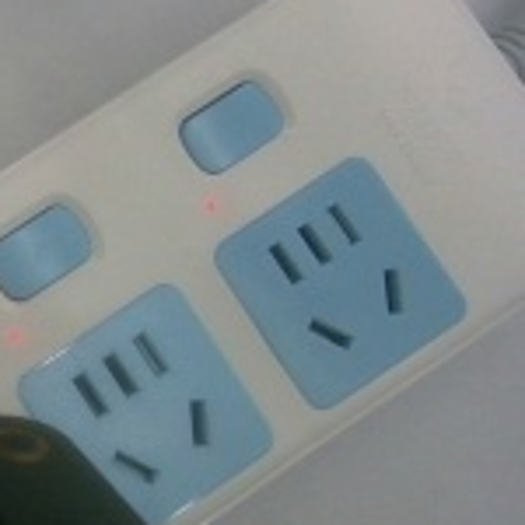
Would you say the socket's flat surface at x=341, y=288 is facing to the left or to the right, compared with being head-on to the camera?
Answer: right
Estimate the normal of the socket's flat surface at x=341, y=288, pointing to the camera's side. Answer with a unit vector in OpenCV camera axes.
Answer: (0.55, -0.09, -0.83)
